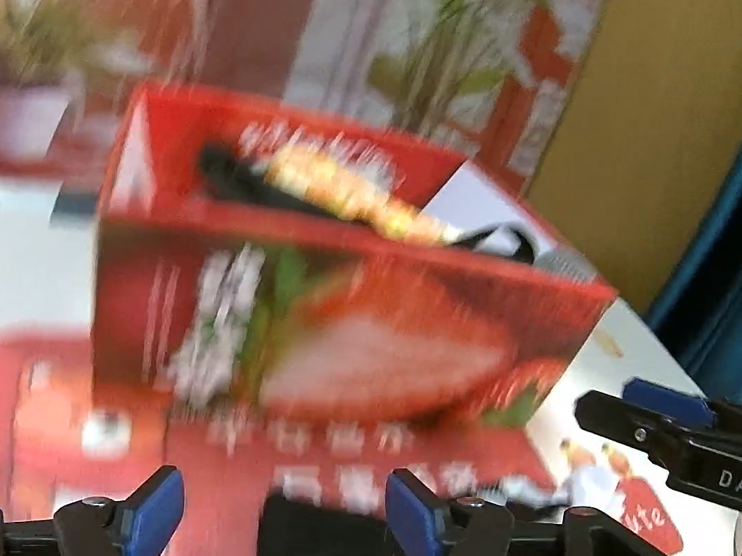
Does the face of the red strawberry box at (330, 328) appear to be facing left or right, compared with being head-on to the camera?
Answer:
Right.
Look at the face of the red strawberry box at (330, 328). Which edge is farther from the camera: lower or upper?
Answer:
Lower.
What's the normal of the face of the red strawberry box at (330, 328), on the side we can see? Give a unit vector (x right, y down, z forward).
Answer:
x=0.29, y=0.56, z=-0.77
